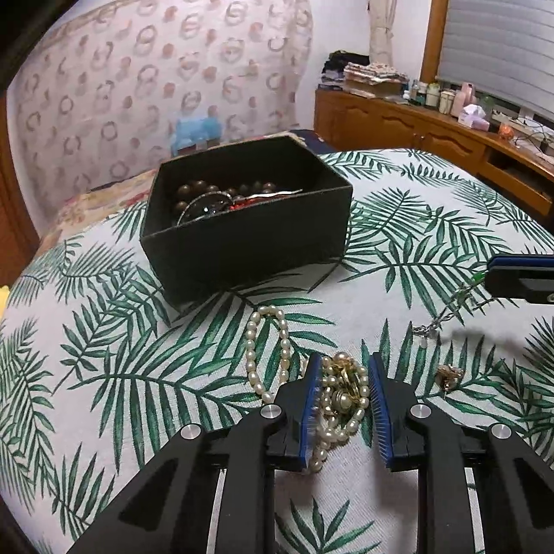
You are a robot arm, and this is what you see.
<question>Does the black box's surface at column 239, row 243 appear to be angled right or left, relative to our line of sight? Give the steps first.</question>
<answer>Normal (right, down, forward): [0.32, 0.67, -0.67]
Result: Right</answer>
